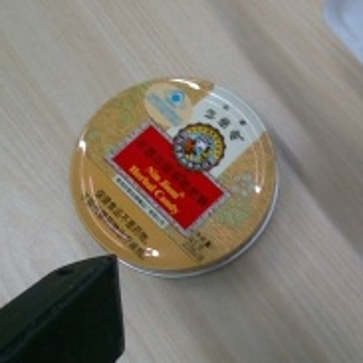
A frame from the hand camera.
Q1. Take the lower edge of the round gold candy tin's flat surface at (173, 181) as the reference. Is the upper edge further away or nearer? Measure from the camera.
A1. further away

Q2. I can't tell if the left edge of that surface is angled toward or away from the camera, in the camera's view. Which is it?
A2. away from the camera

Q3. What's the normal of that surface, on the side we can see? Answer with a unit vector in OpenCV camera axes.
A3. x=-0.17, y=-0.33, z=-0.93

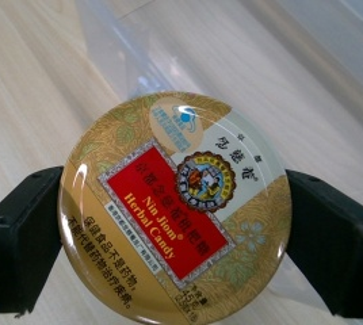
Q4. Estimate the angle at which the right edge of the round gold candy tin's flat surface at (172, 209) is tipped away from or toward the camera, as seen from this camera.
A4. 6° away from the camera

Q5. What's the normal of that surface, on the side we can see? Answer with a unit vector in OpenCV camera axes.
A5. x=0.13, y=-0.12, z=-0.98

